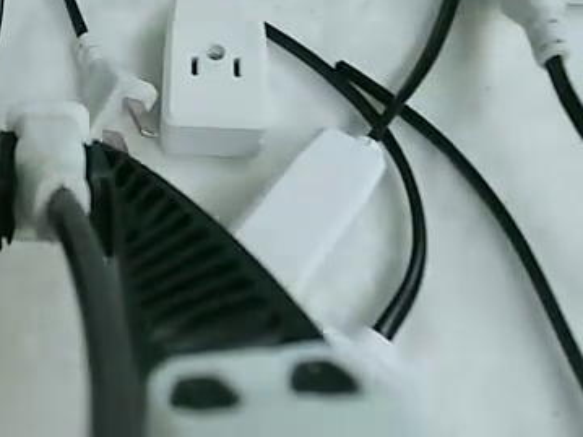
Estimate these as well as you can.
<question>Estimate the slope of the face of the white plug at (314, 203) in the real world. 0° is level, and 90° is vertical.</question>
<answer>3°.</answer>
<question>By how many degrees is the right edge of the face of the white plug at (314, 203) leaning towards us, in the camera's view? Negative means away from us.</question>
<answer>-7</answer>
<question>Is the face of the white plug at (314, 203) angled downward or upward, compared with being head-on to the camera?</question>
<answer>Up.</answer>
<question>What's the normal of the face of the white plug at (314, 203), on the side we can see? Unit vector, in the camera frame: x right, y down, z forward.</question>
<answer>x=0.09, y=-0.41, z=-0.91</answer>
